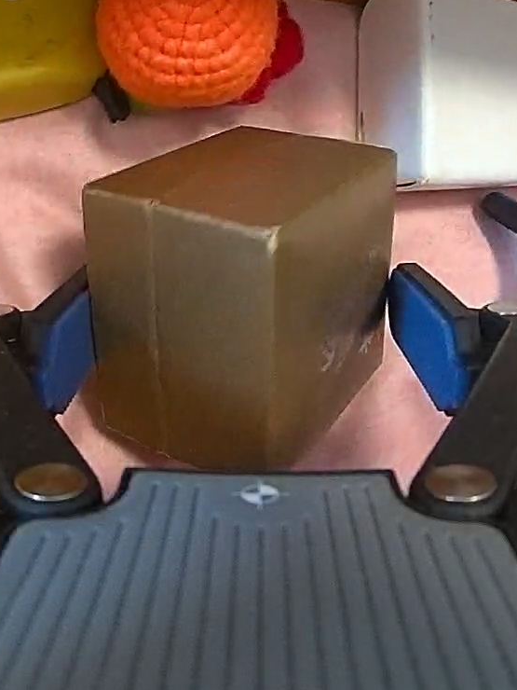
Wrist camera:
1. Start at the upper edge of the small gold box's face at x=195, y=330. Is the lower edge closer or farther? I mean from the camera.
Farther
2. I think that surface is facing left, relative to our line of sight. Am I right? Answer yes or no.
Yes
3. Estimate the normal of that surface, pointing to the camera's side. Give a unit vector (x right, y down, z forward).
(-0.44, 0.45, -0.78)
